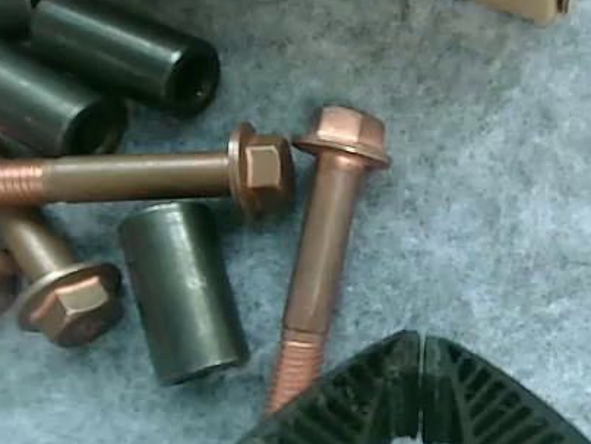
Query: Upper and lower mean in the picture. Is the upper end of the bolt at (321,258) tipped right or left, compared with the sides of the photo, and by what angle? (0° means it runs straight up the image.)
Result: 13 degrees right.
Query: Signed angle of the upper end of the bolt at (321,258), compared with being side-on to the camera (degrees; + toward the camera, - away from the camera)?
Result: 3
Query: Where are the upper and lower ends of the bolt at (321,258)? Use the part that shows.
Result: (354,109) and (286,414)
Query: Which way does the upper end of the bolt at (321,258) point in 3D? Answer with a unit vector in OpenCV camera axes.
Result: (0.21, -0.98, -0.01)
